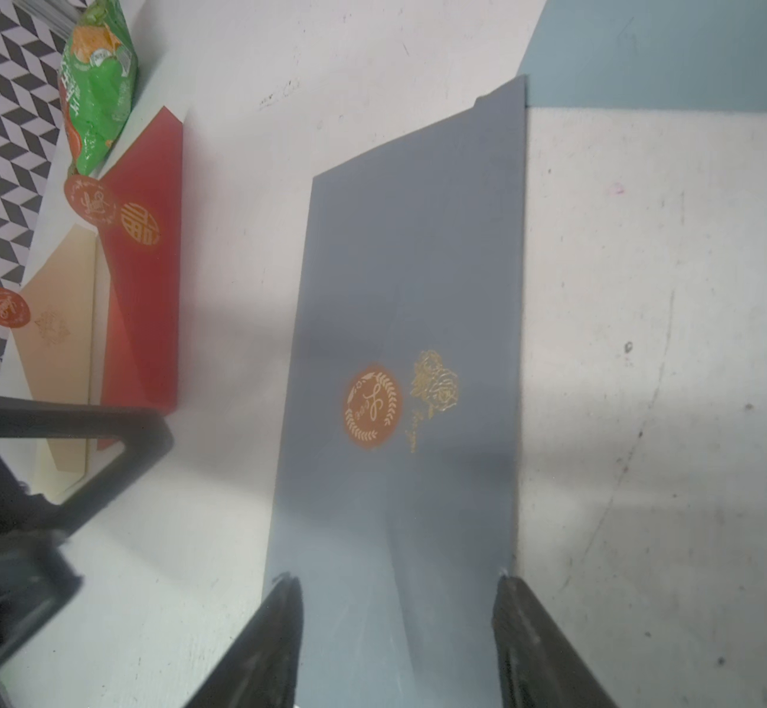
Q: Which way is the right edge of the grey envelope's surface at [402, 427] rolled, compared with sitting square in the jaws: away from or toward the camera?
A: Toward.
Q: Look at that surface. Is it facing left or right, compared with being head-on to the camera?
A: Left.
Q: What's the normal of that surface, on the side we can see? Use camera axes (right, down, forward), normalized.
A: (-0.57, -0.22, -0.79)
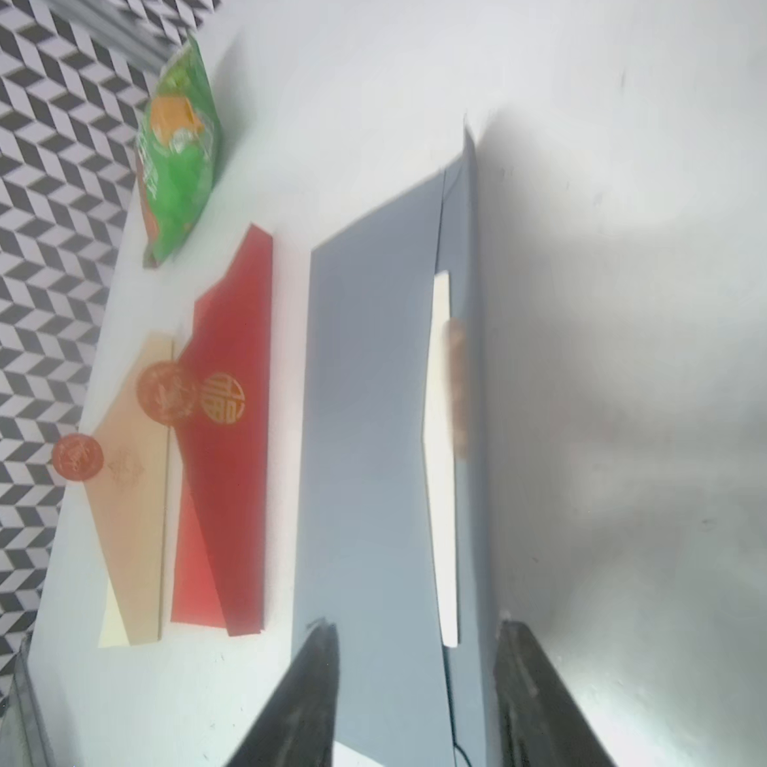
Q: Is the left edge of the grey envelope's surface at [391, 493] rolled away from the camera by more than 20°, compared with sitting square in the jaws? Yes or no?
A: Yes.
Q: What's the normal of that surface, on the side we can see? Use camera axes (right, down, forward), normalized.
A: (-0.69, -0.19, -0.70)
